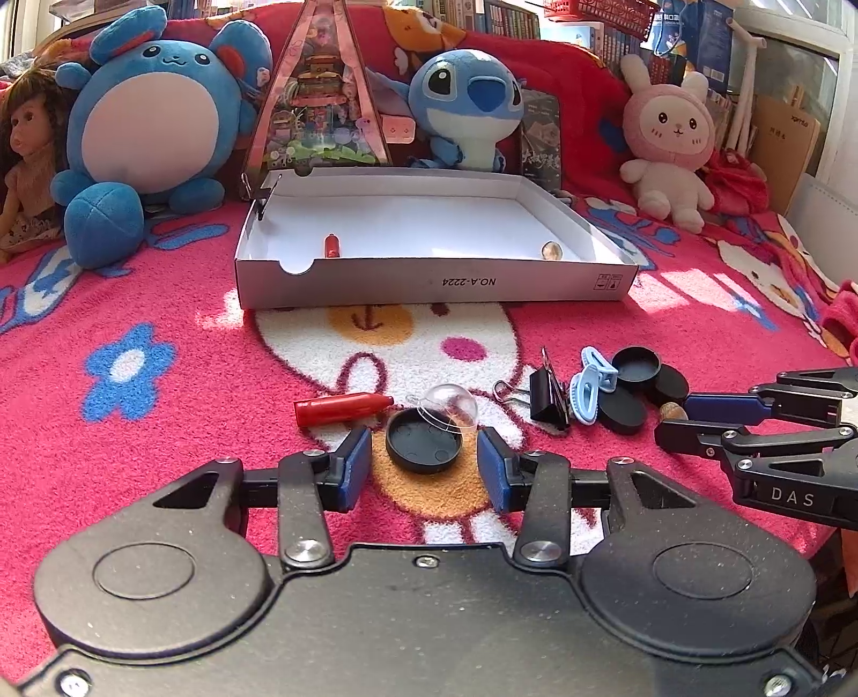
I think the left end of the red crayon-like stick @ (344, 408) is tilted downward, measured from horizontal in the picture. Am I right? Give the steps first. Ends: left (295, 415); right (394, 401)
Result: Yes
